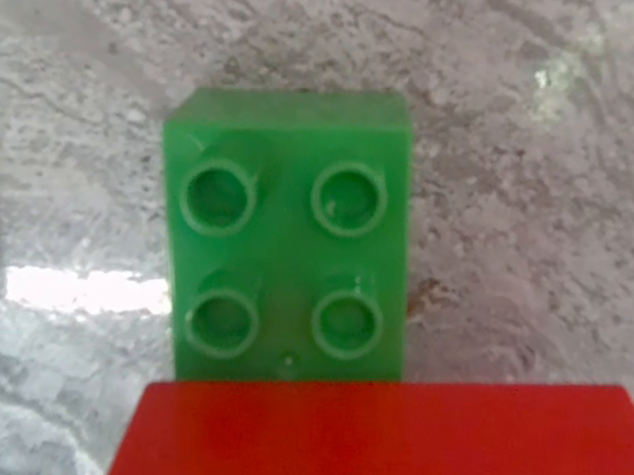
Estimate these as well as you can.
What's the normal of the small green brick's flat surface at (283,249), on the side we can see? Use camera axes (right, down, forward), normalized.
x=-0.04, y=0.36, z=-0.93
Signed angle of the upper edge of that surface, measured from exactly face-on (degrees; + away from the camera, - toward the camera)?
-22
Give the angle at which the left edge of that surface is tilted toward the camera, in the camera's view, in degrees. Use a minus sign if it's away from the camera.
-5
